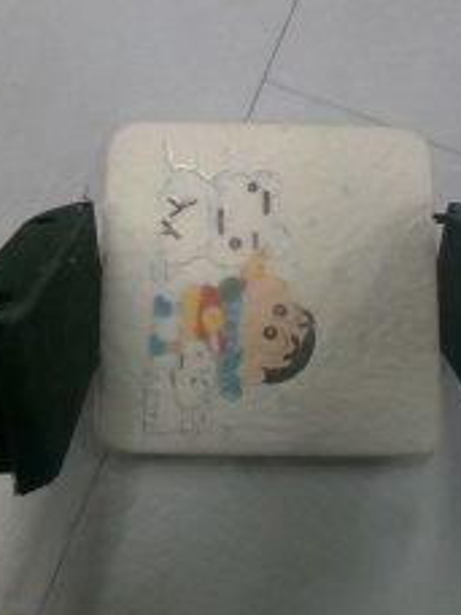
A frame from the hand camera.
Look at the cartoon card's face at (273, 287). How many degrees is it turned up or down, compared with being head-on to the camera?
Up by 11 degrees.

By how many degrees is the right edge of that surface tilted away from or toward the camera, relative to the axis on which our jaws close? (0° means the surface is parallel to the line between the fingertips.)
Away from the camera by 1 degree.

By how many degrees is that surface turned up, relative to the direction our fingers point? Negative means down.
27

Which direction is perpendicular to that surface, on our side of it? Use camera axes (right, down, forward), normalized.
[0.03, -0.16, -0.99]

